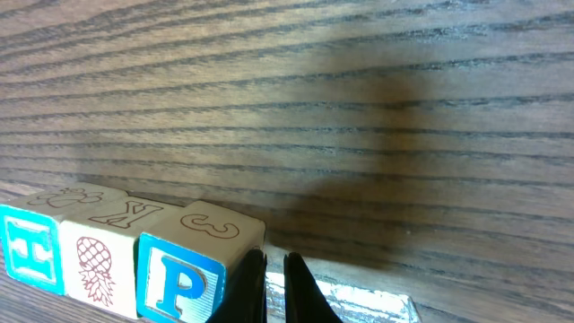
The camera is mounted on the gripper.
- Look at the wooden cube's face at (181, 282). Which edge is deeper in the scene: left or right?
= Left
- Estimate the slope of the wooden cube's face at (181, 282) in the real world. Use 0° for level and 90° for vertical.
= 2°
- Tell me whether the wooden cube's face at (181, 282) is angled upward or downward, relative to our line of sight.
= Down
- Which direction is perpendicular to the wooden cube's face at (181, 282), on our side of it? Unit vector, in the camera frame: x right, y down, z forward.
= x=-0.27, y=0.16, z=-0.95
